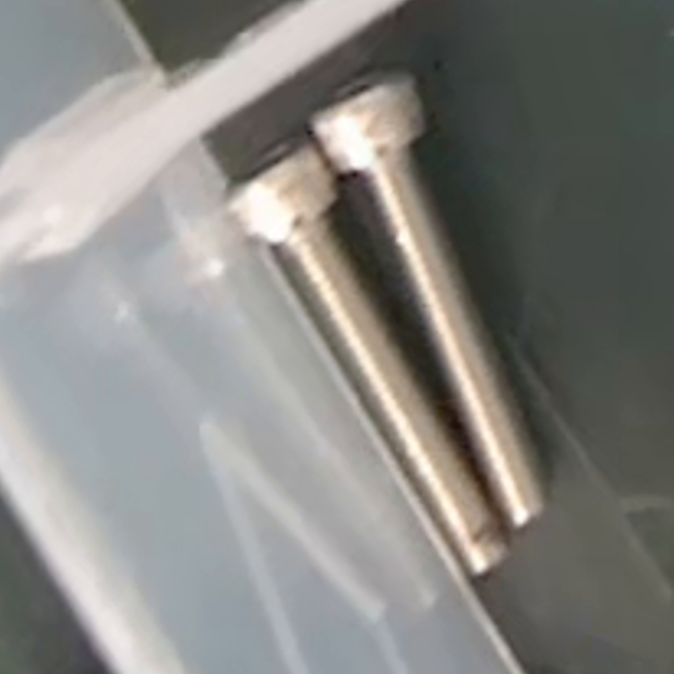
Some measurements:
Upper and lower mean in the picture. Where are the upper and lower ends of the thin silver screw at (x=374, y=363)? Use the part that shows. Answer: (x=263, y=167) and (x=487, y=565)
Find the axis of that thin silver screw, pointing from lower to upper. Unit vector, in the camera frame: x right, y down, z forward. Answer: (-0.51, -0.82, -0.25)
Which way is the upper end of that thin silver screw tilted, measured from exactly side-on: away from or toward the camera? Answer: Toward
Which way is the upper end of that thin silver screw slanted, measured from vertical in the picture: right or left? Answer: Left
